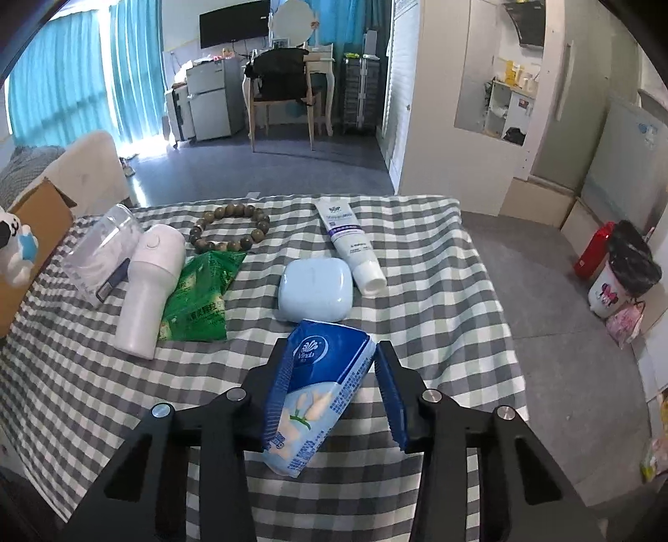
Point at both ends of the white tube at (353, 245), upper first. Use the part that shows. (328, 196) and (377, 295)
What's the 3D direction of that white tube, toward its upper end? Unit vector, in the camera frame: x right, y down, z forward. (-0.25, -0.68, 0.69)
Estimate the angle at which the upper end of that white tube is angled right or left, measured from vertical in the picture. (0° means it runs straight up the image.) 27 degrees left
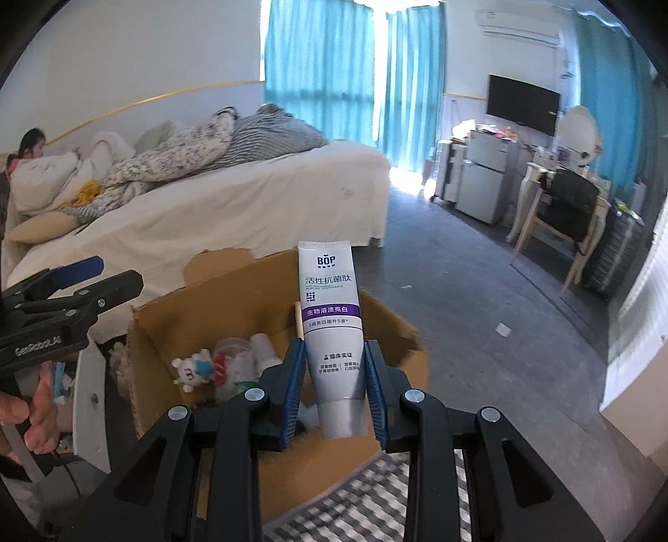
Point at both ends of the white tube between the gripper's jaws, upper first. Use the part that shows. (323, 239) and (344, 437)
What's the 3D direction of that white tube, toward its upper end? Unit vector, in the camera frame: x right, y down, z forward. (-0.10, -0.90, 0.43)
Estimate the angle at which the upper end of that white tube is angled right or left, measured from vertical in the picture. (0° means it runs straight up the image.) 6 degrees left
